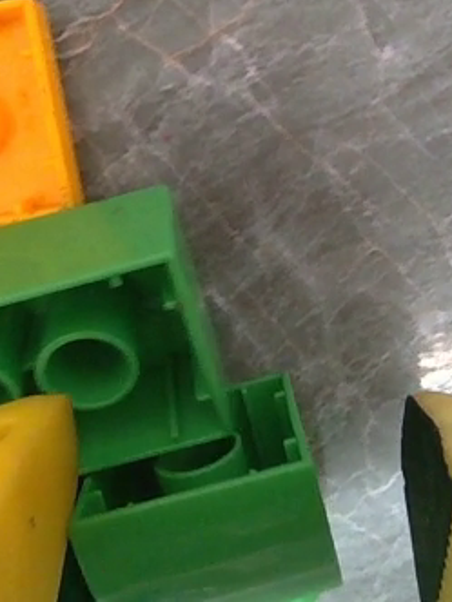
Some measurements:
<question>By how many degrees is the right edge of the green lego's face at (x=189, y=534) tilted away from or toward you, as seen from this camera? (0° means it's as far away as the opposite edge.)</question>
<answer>0 degrees</answer>
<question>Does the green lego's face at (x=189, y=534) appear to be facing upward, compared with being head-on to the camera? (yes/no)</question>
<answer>no</answer>
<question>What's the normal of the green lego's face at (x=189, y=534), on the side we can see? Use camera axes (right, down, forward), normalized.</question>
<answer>[0.05, 0.32, -0.95]</answer>
